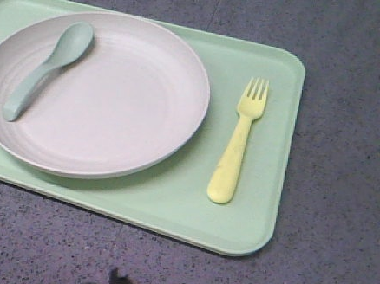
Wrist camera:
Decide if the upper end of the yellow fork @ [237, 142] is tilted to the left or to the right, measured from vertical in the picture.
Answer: Right.
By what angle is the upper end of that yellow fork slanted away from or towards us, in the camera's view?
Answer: 46° away.
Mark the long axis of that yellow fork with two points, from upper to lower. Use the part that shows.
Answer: [261, 79] and [214, 202]
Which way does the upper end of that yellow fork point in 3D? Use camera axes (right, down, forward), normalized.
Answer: x=0.30, y=-0.67, z=0.68
